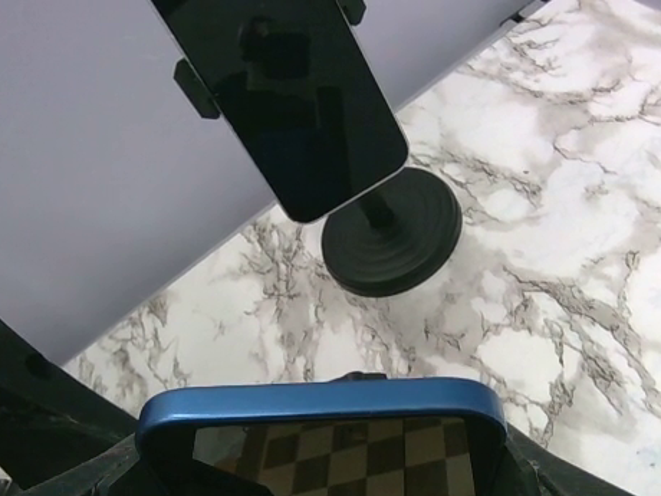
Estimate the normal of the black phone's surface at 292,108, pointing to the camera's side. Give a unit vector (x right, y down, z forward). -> x=0.11, y=0.33, z=-0.94
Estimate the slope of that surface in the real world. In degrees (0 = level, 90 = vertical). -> 65°
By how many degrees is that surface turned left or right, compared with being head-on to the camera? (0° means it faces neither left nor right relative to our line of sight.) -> 3° right
